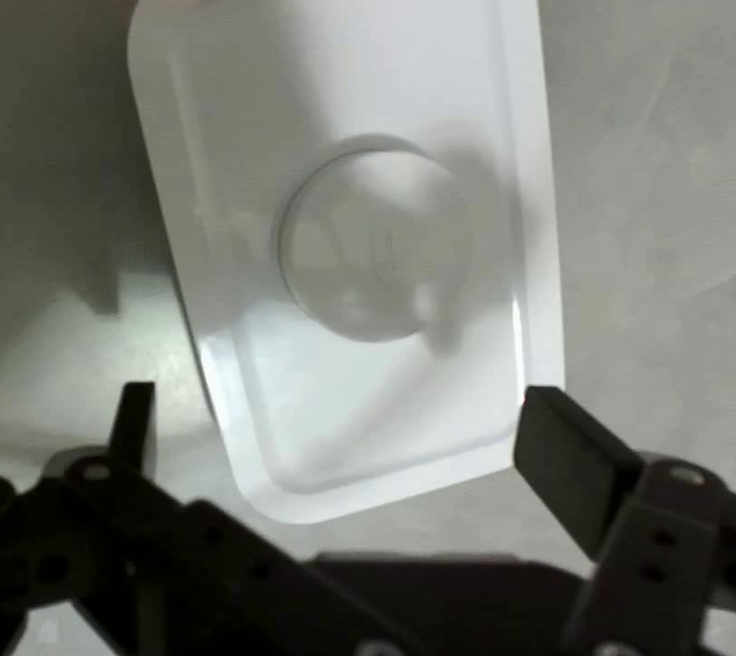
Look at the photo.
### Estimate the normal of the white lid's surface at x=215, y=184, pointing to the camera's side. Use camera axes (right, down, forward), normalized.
[0.30, 0.27, -0.92]

